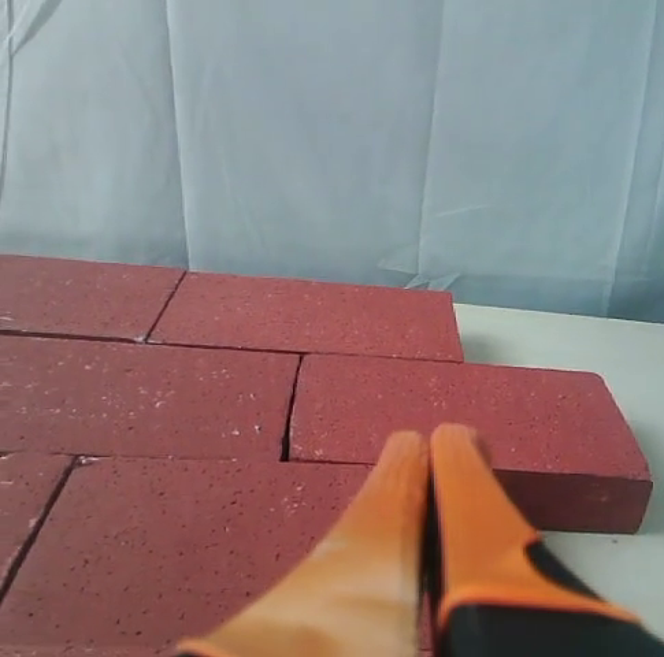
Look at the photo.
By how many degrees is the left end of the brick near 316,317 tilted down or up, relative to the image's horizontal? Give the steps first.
Ends: left 154,304; right 464,330
Result: Up by 5 deg

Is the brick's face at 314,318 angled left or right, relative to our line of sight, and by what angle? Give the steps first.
Normal (right, down, forward): x=0.05, y=-0.85, z=-0.52
Result: Right by 5 deg

